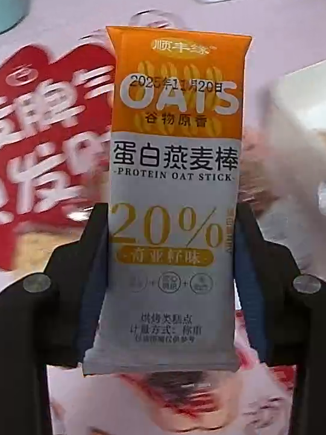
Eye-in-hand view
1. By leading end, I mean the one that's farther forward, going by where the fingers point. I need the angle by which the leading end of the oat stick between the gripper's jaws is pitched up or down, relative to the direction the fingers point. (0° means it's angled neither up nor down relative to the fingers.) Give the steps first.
Ends: upper column 183, row 29; lower column 158, row 382
Axis, lower to upper (right, down, forward): [0.07, -1.00, -0.04]
Fingers: [0.00, -0.50, 0.86]
Result: Up by 62 degrees.
